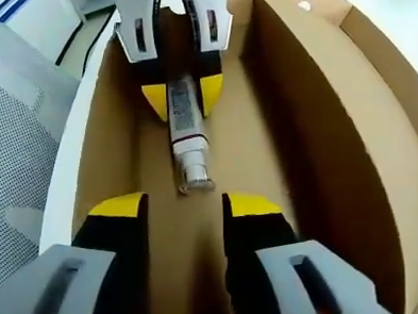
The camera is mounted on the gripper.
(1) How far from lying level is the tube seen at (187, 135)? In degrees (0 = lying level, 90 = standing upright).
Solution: 6°
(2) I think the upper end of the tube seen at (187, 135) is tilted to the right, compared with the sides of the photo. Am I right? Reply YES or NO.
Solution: NO
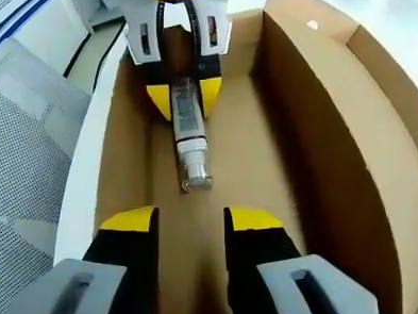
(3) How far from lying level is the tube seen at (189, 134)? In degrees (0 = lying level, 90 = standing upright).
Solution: 12°
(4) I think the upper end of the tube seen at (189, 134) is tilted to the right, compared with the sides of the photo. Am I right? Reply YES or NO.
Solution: NO
